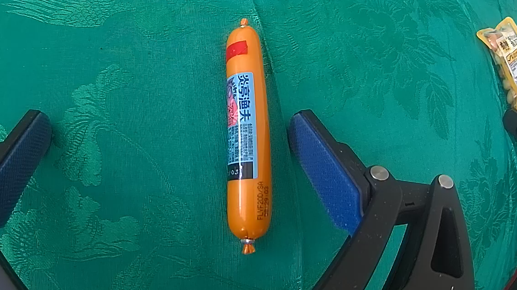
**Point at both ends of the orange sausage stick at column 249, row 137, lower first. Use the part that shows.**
column 247, row 253 and column 241, row 19

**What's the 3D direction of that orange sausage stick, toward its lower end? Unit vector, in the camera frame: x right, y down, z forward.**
(0.06, 0.98, -0.17)

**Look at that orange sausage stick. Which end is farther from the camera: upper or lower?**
Upper.

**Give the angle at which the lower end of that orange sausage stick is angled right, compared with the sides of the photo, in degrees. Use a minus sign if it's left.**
2

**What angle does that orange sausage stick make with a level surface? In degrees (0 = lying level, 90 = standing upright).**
2 degrees.

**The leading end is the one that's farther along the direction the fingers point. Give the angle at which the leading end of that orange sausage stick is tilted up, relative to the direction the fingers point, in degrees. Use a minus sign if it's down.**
42

